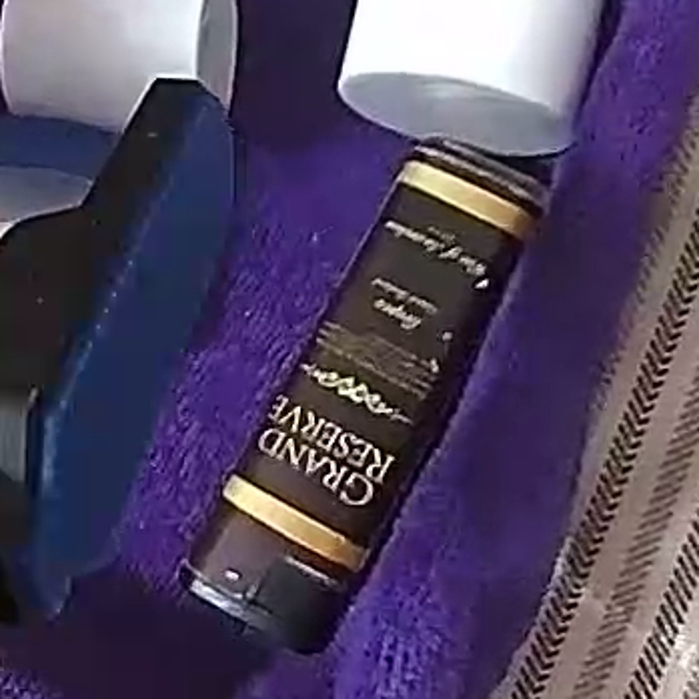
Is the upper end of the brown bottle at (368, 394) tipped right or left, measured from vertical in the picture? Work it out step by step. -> Ends: upper (489, 154); lower (244, 629)
Result: Right.
